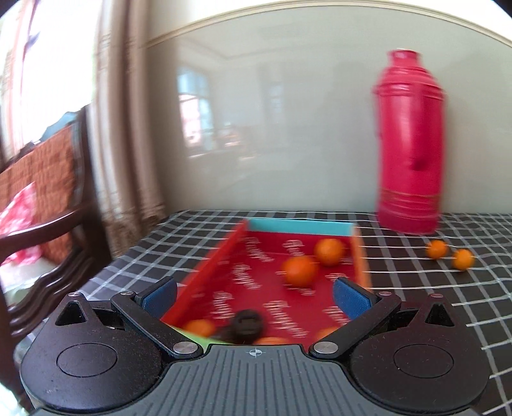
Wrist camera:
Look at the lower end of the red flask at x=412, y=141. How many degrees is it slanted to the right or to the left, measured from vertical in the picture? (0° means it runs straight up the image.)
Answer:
0 degrees
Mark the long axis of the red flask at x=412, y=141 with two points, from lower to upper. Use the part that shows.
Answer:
x=404, y=232 and x=404, y=50
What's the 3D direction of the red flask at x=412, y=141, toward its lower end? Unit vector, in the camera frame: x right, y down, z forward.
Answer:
(0.08, 0.95, 0.31)
